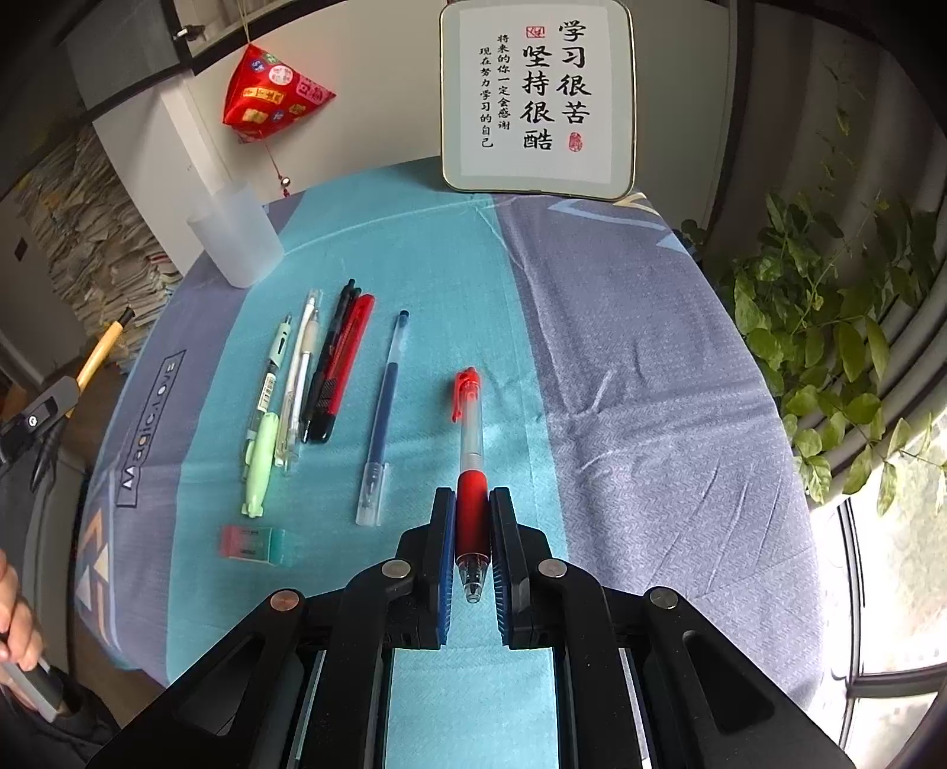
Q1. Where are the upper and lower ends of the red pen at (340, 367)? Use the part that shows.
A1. (368, 293) and (317, 442)

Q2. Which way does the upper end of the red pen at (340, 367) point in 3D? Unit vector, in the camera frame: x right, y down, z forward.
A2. (0.06, -0.80, 0.60)

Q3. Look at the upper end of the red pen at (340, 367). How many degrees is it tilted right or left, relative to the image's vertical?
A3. 19 degrees right.

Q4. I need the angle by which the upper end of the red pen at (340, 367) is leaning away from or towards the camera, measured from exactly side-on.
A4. 37 degrees away.

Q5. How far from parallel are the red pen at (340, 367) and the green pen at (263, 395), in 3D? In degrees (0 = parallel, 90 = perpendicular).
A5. 6 degrees.

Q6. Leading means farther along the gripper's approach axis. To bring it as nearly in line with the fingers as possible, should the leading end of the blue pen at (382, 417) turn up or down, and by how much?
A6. Turn it 43 degrees down.

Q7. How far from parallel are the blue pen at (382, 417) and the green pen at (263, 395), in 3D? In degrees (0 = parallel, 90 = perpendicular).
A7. 5 degrees.

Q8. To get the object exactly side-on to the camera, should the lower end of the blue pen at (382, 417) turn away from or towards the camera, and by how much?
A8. Turn it 31 degrees away from the camera.

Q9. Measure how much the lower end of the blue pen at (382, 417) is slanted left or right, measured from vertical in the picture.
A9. 10 degrees left.

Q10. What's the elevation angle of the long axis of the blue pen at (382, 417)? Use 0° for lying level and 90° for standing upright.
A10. 1 degree.

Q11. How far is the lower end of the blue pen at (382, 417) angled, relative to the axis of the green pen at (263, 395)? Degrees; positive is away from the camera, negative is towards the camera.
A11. 3

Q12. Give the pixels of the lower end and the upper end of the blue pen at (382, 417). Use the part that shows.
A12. (365, 525) and (404, 310)

